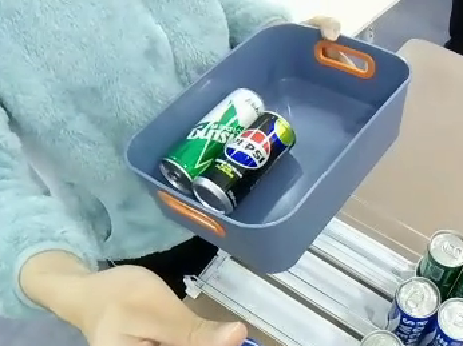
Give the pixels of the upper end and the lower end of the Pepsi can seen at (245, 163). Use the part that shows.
(286, 120) and (204, 206)

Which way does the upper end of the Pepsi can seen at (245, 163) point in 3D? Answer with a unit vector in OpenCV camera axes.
(0.64, -0.67, 0.38)

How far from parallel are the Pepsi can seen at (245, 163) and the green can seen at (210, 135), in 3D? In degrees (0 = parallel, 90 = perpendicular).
3 deg

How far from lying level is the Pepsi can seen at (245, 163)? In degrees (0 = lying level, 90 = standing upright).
1 deg

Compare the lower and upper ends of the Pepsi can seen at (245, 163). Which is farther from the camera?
Upper

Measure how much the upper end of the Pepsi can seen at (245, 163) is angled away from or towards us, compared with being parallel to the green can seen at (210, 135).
3 deg towards

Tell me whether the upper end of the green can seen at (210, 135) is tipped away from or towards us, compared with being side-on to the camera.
Away

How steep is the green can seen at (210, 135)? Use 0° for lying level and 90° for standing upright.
0 deg

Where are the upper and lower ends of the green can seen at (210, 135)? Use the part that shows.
(255, 92) and (167, 180)

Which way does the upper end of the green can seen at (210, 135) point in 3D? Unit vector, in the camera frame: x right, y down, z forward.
(0.61, -0.67, 0.42)

